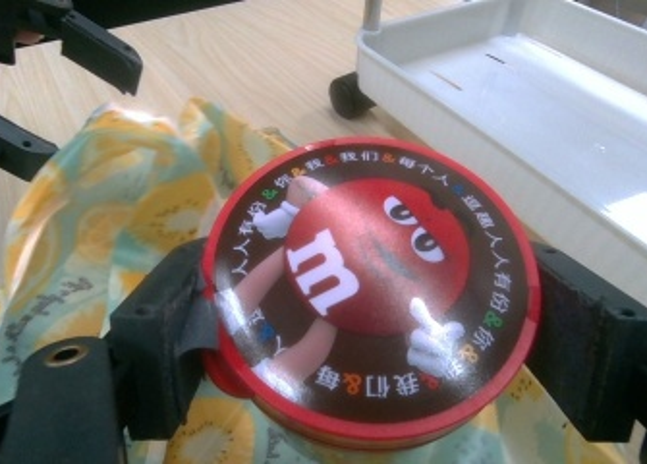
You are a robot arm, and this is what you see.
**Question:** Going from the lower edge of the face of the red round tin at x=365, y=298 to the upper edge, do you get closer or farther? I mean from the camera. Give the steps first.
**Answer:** Normal (right, down, forward): x=0.00, y=-0.52, z=-0.86
Result: farther

